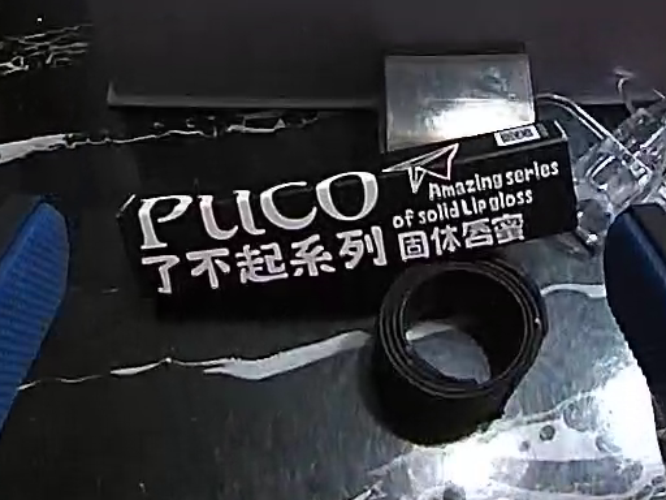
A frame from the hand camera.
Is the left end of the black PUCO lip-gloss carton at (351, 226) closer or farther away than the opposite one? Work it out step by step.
Ends: left (128, 270); right (571, 170)
Axis, right to left (right, down, forward): [-0.96, 0.21, 0.17]
Result: Farther away
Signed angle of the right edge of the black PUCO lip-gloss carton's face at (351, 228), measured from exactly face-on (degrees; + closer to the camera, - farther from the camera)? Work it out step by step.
Normal (right, down, forward): [-0.08, 0.37, -0.92]
Result: 4
